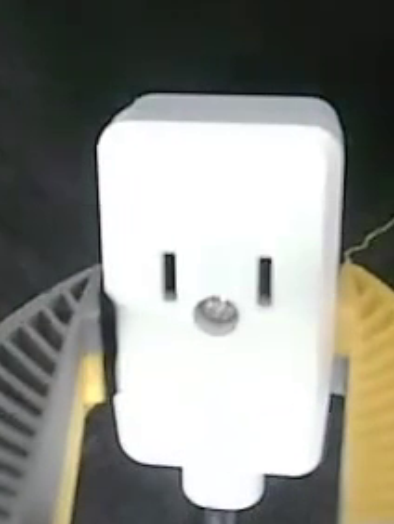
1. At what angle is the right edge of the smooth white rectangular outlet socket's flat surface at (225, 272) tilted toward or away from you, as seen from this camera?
8 degrees toward
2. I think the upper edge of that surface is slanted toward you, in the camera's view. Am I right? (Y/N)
Y
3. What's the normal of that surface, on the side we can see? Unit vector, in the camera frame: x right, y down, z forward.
x=-0.16, y=0.35, z=-0.92
